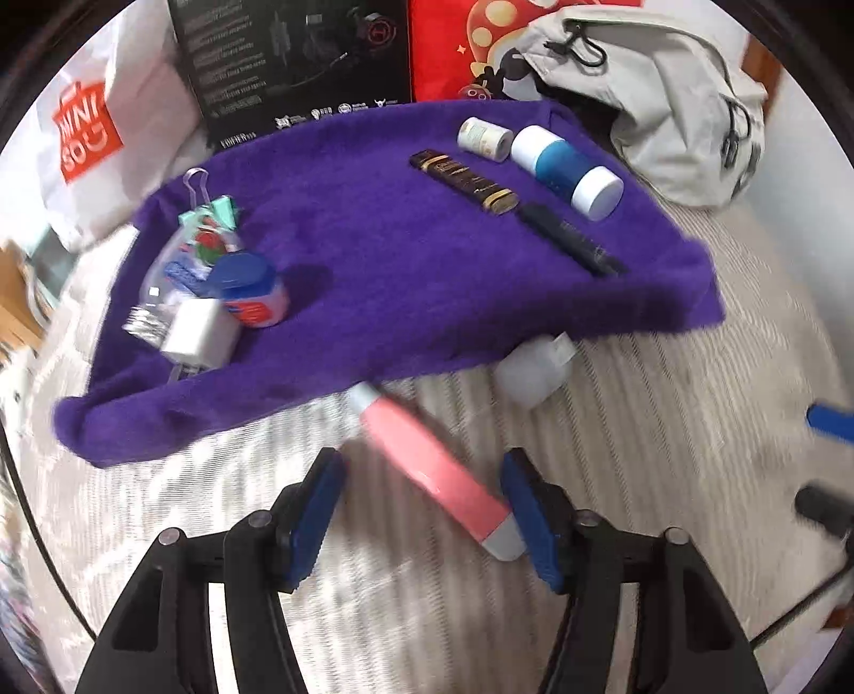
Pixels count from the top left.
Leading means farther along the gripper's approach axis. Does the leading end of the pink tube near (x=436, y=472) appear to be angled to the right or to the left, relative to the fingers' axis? To the left
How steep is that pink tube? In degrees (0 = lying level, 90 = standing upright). 0°
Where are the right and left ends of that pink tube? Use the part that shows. (x=523, y=552) and (x=352, y=387)
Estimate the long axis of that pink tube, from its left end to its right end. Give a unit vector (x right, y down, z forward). [0.71, 0.63, -0.32]
